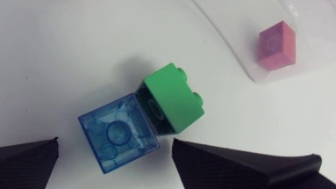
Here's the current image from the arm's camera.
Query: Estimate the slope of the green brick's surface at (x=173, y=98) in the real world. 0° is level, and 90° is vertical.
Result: 1 degree
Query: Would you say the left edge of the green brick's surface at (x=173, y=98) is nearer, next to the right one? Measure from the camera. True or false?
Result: true
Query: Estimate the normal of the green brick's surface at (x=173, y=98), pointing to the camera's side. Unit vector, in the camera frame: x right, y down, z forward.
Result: (0.32, -0.22, -0.92)
